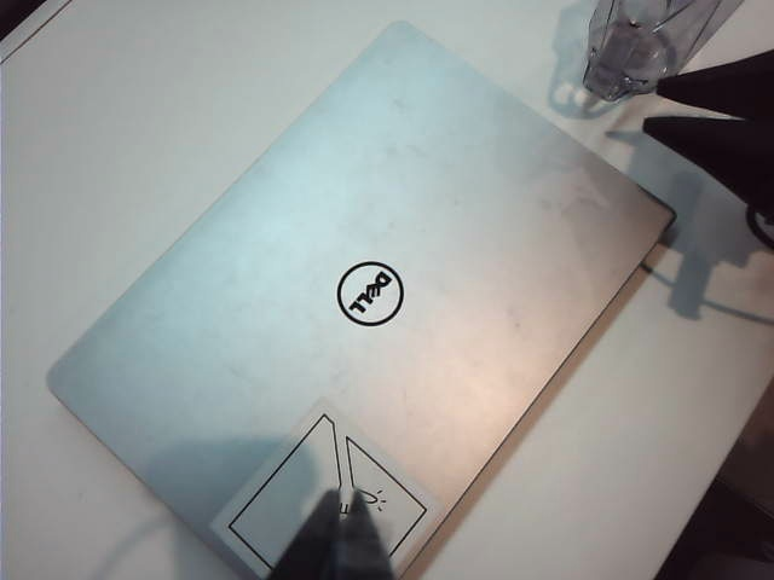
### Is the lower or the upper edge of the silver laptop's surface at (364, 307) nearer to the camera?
The lower edge.

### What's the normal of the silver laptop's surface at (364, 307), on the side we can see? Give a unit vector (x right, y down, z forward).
x=-0.02, y=-0.25, z=-0.97

